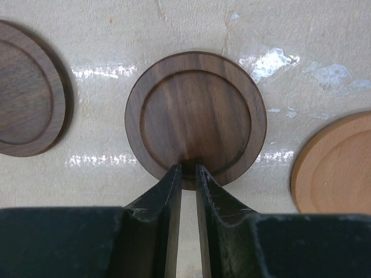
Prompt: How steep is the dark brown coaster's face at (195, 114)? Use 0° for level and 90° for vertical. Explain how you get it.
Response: Normal (right, down, forward): x=-0.10, y=0.29, z=-0.95
Up: x=-0.11, y=0.28, z=-0.95
Result: 1°.

